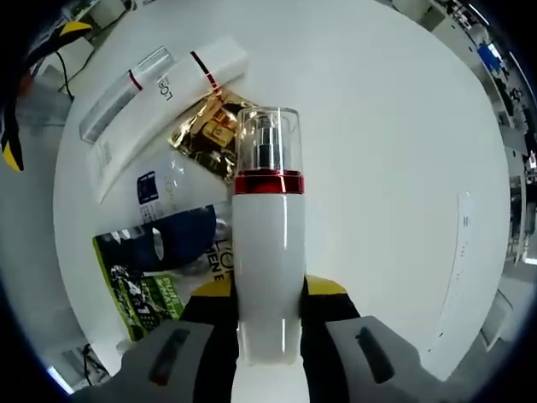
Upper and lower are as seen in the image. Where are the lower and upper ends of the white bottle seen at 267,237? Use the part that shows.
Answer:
269,364 and 267,107
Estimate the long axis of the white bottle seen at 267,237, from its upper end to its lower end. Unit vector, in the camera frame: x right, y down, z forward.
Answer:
(0.01, 1.00, -0.09)
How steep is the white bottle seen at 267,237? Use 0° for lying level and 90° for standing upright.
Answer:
3 degrees.
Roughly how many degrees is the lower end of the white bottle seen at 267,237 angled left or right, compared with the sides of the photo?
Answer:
0 degrees.
